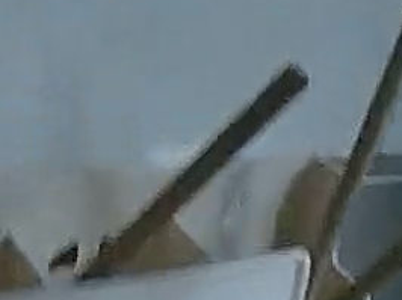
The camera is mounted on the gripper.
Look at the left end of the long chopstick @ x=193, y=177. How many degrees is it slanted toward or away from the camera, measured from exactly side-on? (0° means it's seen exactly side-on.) 24 degrees away.
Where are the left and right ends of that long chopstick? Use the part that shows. x=86, y=286 and x=302, y=71
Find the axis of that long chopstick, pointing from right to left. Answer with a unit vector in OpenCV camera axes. [-0.65, 0.66, 0.37]
